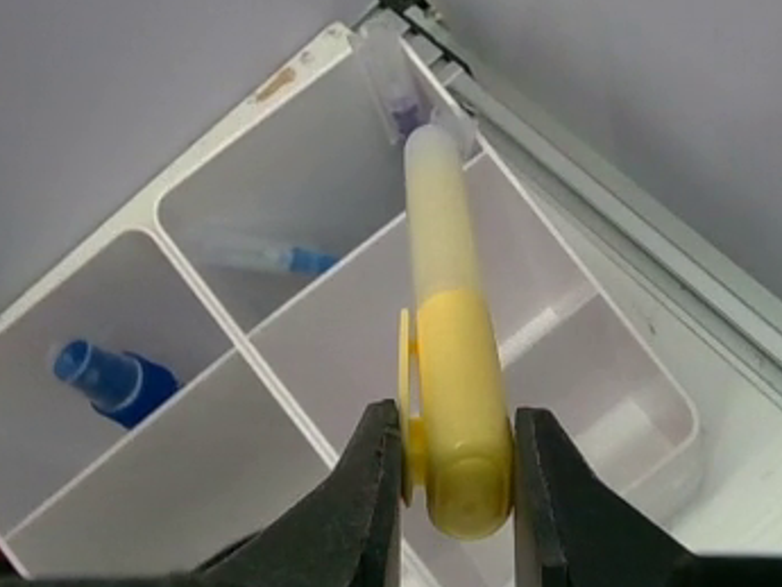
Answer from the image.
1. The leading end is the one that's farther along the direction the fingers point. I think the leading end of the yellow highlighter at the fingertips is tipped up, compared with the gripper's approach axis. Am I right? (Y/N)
N
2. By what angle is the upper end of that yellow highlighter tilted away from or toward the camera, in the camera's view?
Away from the camera by 56 degrees
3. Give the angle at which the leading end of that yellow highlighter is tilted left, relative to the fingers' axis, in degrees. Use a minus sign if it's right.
4
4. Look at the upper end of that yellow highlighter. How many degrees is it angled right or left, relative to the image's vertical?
Left by 5 degrees
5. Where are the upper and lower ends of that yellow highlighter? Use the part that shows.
(432, 125) and (467, 539)
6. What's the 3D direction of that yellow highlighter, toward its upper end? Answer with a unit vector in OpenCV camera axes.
[0.00, -0.59, 0.81]
